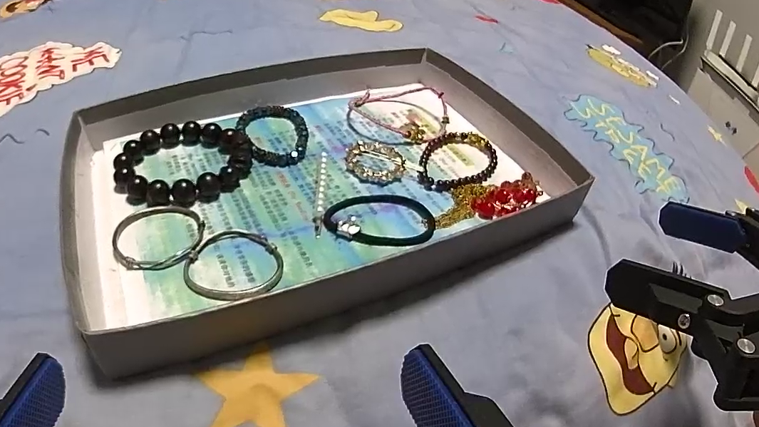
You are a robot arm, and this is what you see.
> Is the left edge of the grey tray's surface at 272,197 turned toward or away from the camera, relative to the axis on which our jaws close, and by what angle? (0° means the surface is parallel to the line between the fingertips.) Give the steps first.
Normal (right, down, forward): x=0.18, y=-0.72, z=-0.67
Line between the fingertips: x=0.94, y=0.02, z=0.33
Result: Away from the camera by 4°.
